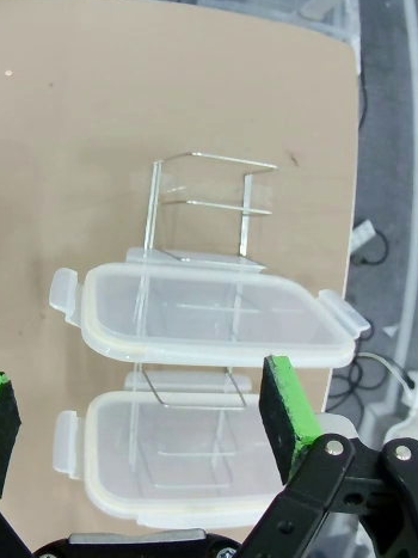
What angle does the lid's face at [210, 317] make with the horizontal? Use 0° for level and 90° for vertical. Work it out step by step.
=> Normal (right, down, forward): [0.17, -0.93, -0.34]
Up: [0.26, 0.16, -0.95]
Result: 77 degrees
